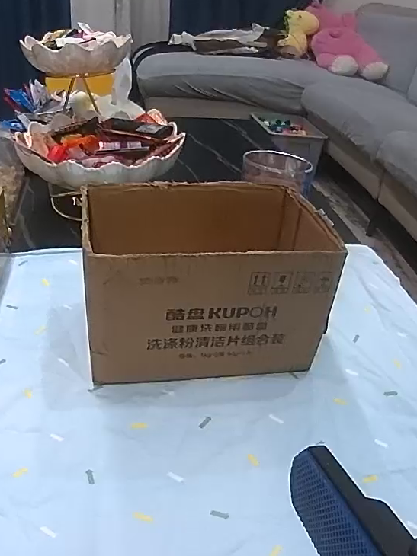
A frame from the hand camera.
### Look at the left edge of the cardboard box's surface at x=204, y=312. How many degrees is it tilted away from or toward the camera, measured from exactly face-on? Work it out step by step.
Normal (right, down, forward): [0.20, 0.57, -0.79]
Result: toward the camera by 14°

